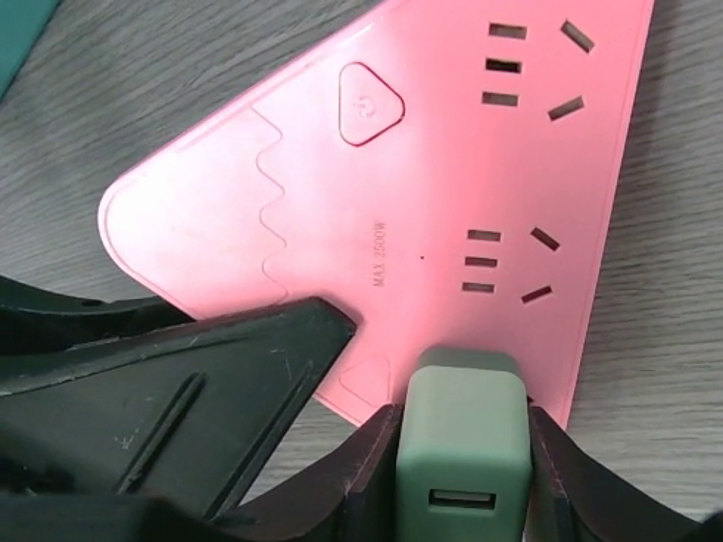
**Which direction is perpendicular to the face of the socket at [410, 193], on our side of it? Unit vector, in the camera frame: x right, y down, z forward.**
x=-0.14, y=0.31, z=-0.94

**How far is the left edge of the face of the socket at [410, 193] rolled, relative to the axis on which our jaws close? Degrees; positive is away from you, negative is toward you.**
-2

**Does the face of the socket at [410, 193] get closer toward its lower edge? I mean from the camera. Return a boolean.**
False

